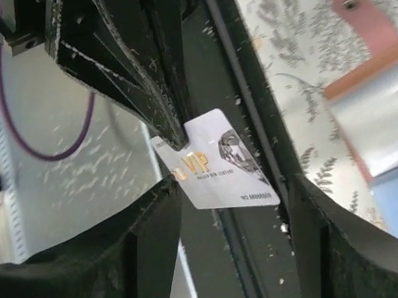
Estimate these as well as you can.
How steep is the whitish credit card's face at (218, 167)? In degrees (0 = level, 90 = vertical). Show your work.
Normal (right, down, forward): [-0.70, 0.49, -0.52]
Up: [-0.69, 0.03, -0.72]
Result: 29 degrees
